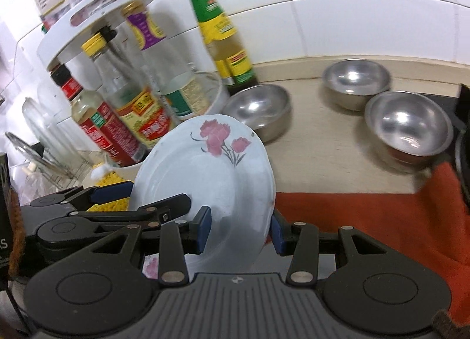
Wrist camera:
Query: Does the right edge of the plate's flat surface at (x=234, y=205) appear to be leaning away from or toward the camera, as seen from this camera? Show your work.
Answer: Normal (right, down, forward): [-0.63, -0.30, -0.72]
Result: Toward the camera
